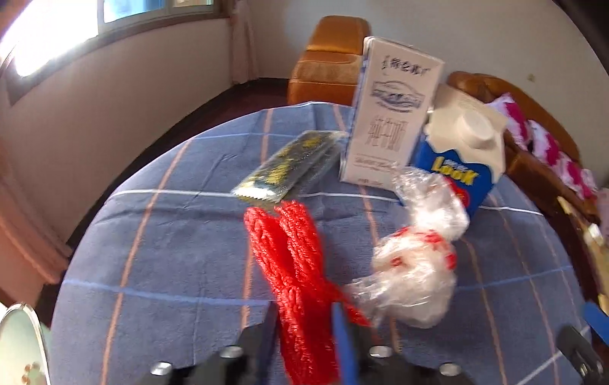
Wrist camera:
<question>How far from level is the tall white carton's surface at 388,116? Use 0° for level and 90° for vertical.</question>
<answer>87°.</answer>
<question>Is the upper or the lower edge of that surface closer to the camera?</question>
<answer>Upper.</answer>
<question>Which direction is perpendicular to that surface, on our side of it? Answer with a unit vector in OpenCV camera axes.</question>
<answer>x=-0.15, y=0.63, z=-0.76</answer>
